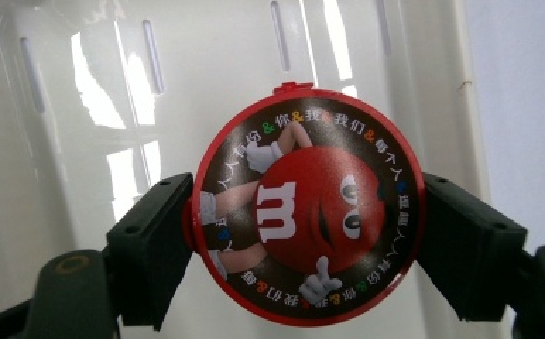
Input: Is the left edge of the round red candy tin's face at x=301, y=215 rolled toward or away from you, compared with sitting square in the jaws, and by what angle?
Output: away by 1 degree
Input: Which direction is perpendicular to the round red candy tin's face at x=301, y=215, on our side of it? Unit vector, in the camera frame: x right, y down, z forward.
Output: (-0.01, 0.06, -1.00)
